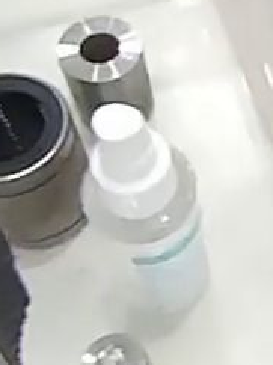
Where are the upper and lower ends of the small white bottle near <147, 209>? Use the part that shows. <108, 104> and <186, 313>
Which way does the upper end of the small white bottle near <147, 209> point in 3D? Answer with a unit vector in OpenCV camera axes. x=-0.20, y=-0.56, z=-0.80
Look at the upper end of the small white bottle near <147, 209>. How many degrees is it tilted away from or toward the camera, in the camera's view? 57 deg toward
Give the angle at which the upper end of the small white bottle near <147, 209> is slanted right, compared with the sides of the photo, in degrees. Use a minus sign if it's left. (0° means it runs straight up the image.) -20
